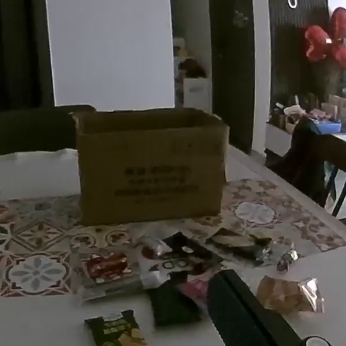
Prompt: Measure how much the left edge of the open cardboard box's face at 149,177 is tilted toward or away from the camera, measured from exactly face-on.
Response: toward by 13 degrees

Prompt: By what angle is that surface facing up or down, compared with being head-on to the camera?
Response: down by 24 degrees

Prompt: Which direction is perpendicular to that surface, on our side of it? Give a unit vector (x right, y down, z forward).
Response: (0.26, 0.39, -0.88)

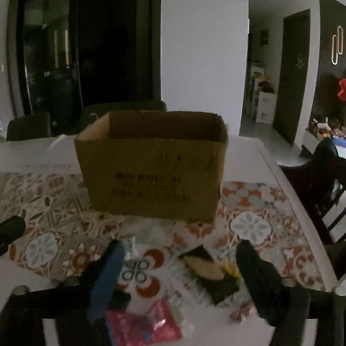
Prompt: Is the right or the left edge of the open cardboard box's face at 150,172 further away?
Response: left

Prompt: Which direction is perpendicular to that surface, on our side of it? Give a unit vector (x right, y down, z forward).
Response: (-0.14, 0.55, -0.82)

